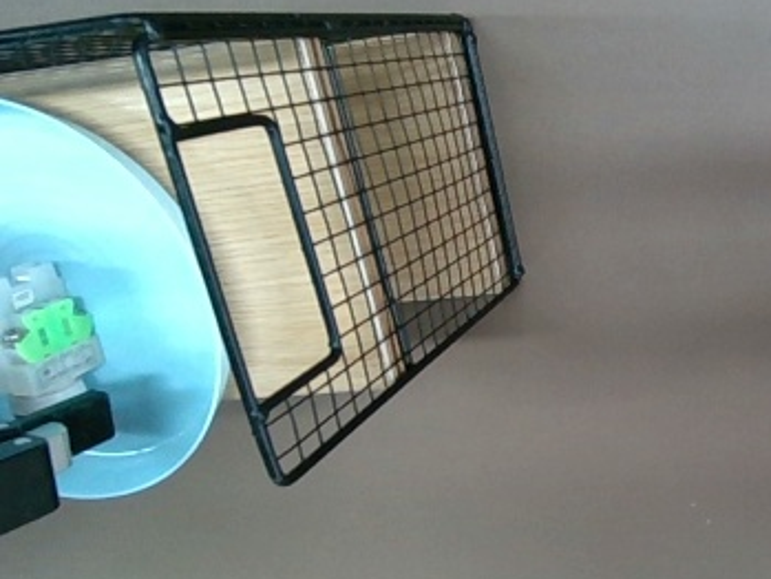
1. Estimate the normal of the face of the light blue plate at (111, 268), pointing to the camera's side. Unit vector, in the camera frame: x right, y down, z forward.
x=-0.47, y=0.33, z=-0.82
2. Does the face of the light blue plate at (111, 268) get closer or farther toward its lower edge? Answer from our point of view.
Farther.
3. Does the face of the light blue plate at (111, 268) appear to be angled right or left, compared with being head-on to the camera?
Left.
